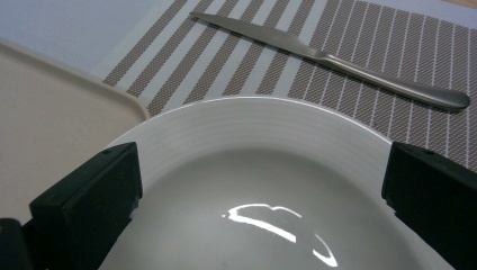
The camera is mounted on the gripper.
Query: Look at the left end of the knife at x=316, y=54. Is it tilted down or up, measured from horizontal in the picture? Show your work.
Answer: Ends: left x=191, y=8; right x=464, y=110
Result: up
